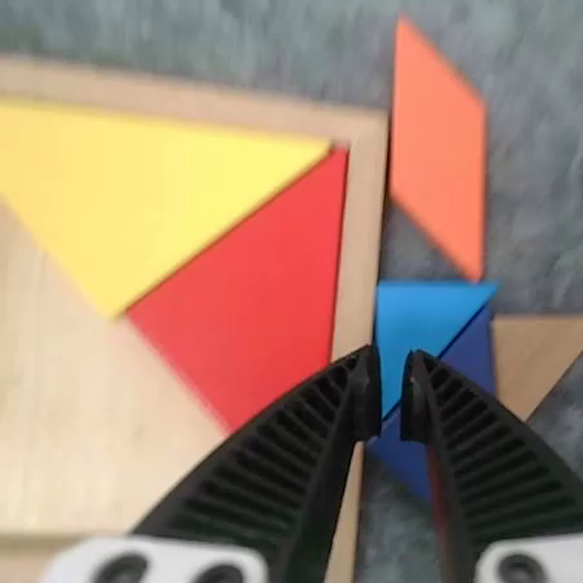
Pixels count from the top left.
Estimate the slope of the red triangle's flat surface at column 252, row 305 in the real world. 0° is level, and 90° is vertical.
1°.
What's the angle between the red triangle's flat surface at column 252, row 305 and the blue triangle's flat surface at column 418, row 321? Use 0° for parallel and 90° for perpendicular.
5°.
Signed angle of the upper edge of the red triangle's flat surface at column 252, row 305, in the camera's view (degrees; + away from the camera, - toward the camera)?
5
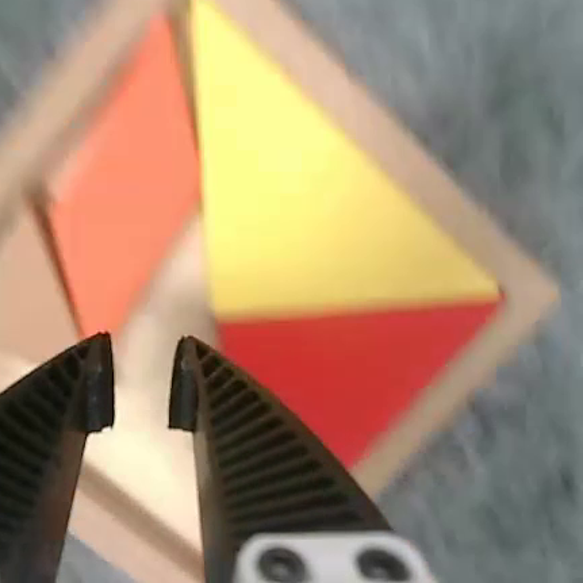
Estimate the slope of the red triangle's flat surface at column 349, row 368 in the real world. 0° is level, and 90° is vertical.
1°.
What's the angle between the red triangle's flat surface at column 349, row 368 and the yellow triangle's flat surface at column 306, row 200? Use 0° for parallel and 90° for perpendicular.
1°.
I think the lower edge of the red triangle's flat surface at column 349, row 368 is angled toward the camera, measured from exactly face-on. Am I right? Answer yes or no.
No.
